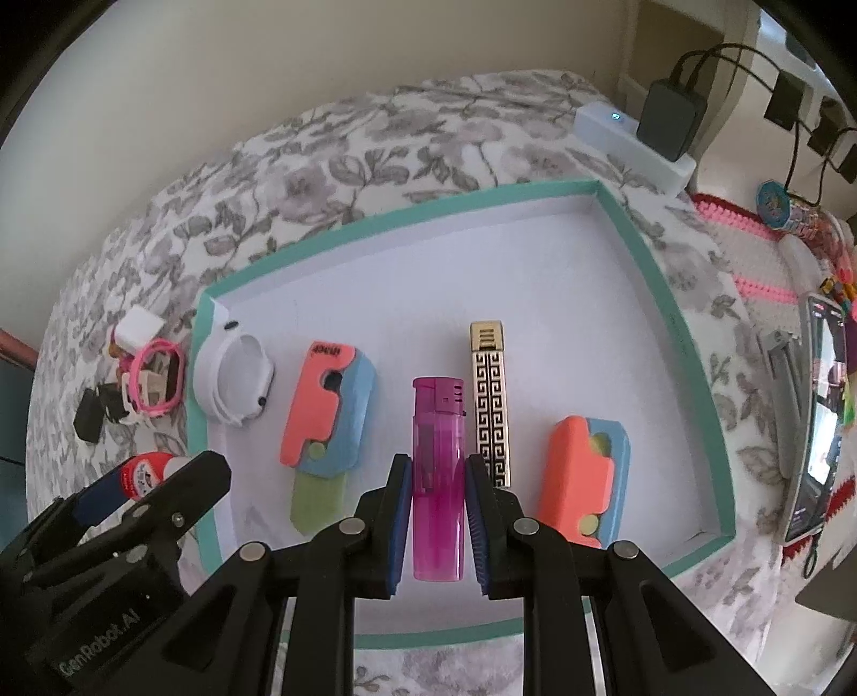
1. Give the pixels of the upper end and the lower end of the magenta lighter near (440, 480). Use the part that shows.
(441, 376) and (438, 582)
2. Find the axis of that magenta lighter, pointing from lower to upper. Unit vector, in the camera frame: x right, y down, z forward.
(0.02, -0.96, 0.27)
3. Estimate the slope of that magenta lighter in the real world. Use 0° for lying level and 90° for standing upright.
6°
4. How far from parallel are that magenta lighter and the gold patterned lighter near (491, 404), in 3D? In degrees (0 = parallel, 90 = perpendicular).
7°
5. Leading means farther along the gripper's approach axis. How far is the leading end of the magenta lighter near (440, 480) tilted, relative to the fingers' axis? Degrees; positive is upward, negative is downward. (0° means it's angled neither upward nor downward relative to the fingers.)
65
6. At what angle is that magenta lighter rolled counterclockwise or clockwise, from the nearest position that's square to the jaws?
1° clockwise
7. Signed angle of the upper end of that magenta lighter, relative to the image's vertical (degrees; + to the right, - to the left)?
1
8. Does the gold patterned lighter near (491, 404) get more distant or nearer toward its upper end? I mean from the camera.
more distant
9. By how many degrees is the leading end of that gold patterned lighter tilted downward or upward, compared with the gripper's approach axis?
58° upward
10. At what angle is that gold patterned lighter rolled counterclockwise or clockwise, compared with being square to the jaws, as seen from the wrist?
2° counterclockwise
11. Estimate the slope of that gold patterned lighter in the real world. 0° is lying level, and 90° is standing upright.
0°
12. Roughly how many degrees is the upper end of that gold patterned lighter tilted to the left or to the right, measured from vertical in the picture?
4° to the left
